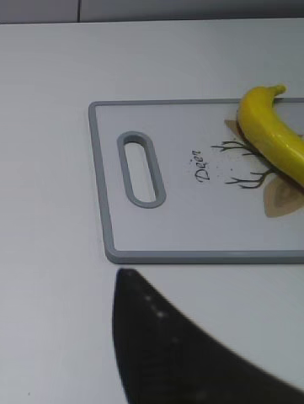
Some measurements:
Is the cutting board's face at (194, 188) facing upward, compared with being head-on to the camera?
yes
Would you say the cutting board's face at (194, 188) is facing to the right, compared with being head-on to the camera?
yes
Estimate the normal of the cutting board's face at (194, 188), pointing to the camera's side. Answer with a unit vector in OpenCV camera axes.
x=0.19, y=-0.61, z=-0.77
